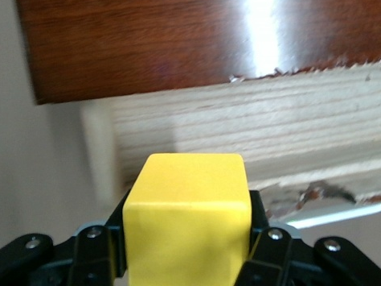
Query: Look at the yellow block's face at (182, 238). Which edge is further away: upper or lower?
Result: The lower edge
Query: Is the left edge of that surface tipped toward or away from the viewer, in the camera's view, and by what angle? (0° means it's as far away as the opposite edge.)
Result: Away from the viewer by 3°
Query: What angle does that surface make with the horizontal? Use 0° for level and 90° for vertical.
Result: 5°
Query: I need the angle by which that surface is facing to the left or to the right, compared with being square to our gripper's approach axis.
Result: To the right by 2°
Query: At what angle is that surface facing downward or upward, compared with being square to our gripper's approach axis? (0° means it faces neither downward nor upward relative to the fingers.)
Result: Downward by 2°
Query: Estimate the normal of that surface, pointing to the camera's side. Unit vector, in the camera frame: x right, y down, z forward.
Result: (-0.03, 0.30, -0.95)
